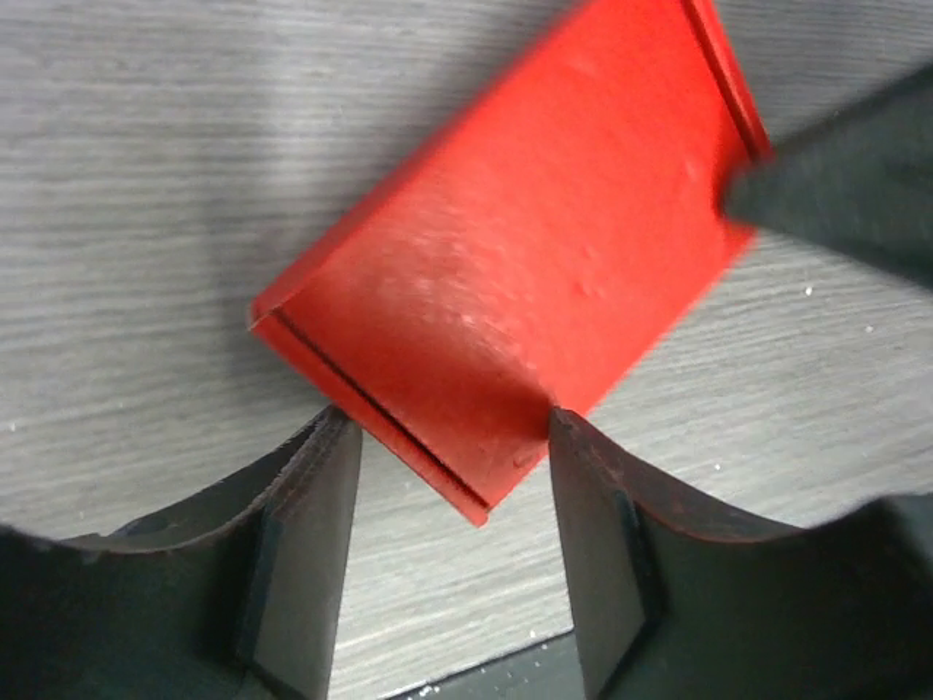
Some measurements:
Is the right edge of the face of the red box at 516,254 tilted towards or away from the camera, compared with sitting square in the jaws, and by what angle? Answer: 21° away
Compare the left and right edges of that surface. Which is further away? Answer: right
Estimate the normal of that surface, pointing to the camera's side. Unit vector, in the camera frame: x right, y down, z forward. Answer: (0.37, 0.25, -0.89)
